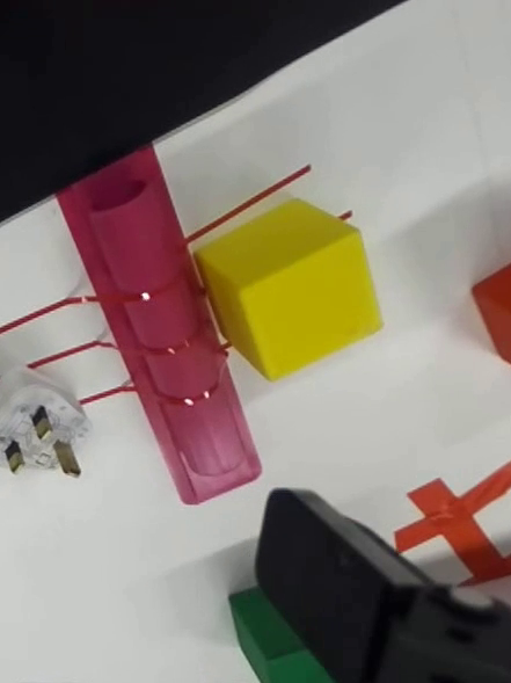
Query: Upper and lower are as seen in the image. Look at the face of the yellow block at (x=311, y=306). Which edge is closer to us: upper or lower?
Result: upper
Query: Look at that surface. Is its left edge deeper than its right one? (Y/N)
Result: N
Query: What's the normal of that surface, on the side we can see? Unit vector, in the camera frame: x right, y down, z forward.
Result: (0.39, 0.42, -0.82)
